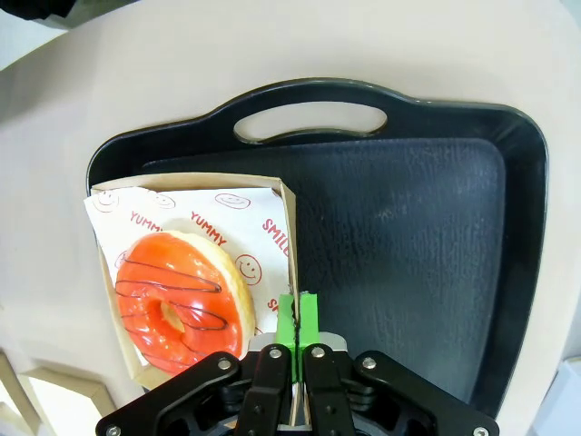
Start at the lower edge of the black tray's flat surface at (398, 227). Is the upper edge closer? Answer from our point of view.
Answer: yes
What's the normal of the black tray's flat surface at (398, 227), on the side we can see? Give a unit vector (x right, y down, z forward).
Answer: x=-0.09, y=0.23, z=-0.97
